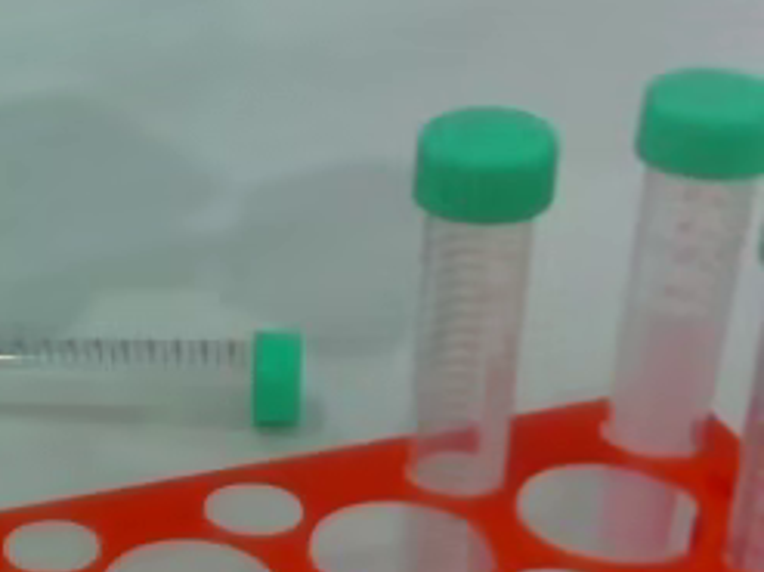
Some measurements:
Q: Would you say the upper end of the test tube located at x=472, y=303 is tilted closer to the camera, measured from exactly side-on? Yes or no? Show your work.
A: Ends: upper x=488, y=109; lower x=458, y=495
Axis, lower to upper (right, down, forward): [0.03, -0.84, -0.54]
Result: yes
